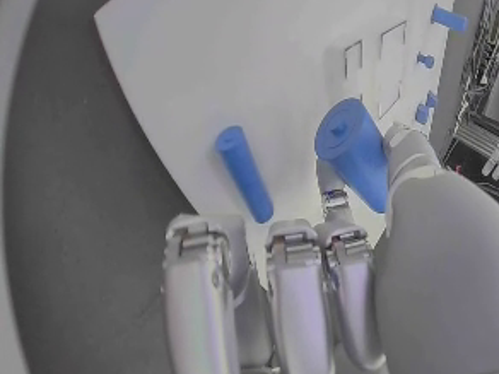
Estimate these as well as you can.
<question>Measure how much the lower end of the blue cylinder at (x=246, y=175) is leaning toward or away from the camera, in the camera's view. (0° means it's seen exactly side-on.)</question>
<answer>43° away from the camera</answer>
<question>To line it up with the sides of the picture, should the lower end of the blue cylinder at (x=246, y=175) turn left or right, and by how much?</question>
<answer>Turn it 24° left</answer>
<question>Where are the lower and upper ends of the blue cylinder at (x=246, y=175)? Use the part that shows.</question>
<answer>(x=267, y=220) and (x=226, y=128)</answer>
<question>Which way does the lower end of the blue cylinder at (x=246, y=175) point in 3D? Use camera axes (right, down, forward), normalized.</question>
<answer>x=0.37, y=0.62, z=0.69</answer>
